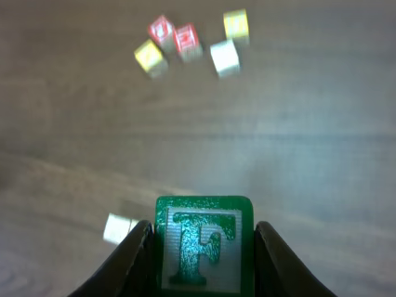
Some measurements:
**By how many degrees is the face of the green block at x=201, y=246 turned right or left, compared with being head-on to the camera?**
4° left

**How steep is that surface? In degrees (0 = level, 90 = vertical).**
10°

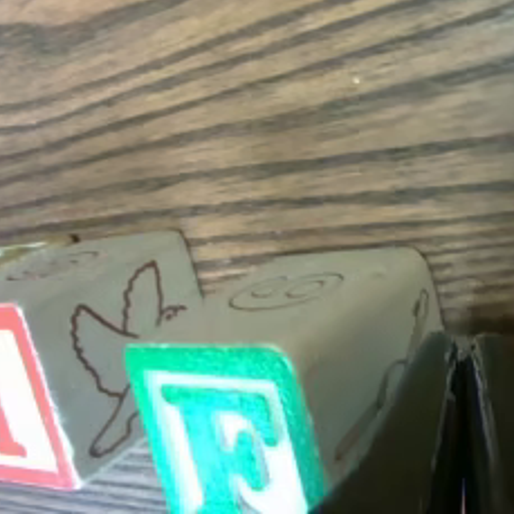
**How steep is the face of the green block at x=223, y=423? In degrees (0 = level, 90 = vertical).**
2°

